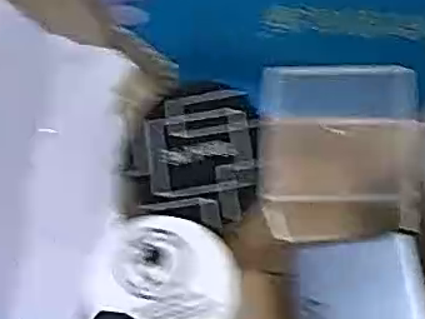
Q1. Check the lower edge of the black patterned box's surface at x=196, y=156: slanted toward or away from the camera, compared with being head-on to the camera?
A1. toward

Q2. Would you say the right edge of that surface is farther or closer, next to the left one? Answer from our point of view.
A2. closer

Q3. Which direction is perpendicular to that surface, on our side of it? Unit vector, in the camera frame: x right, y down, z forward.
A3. [-0.17, -0.30, -0.94]

